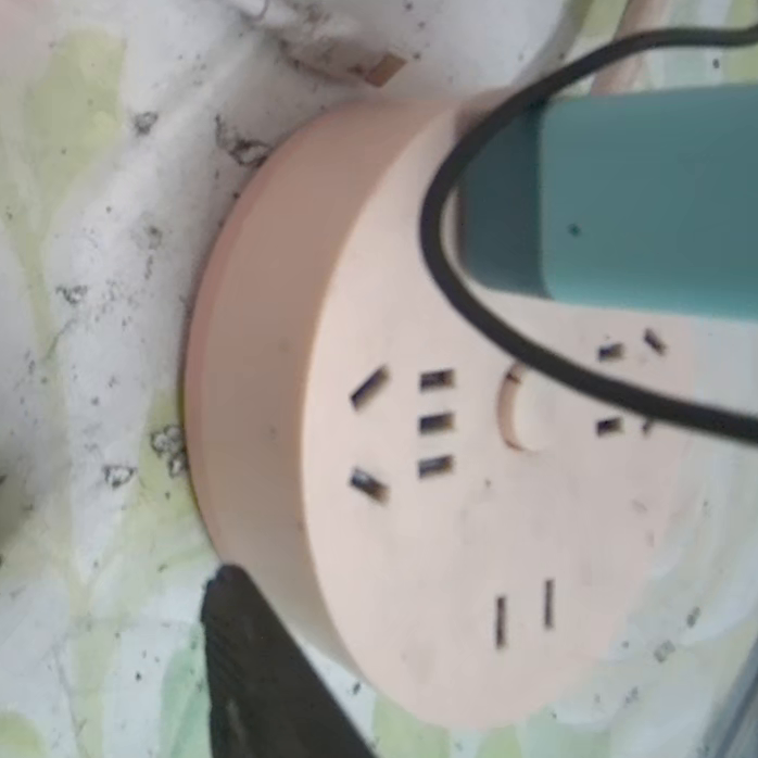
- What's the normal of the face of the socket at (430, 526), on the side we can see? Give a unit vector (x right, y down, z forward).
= [0.74, 0.18, -0.64]
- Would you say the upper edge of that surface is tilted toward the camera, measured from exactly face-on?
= yes
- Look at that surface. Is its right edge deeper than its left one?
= yes
